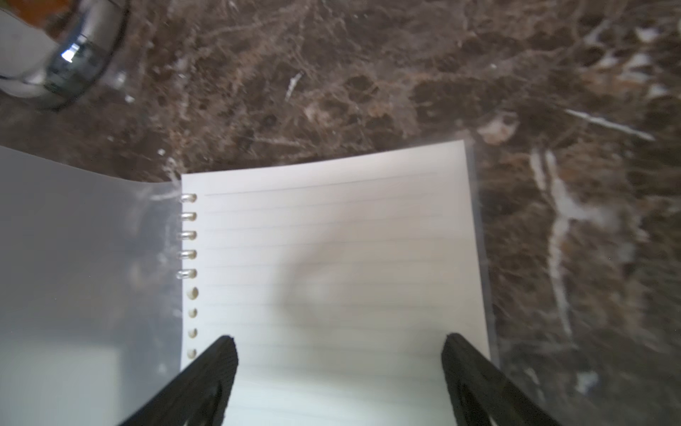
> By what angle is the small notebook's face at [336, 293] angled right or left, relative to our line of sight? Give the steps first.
Normal (right, down, forward): [-0.25, -0.13, -0.96]
Result: left by 15 degrees
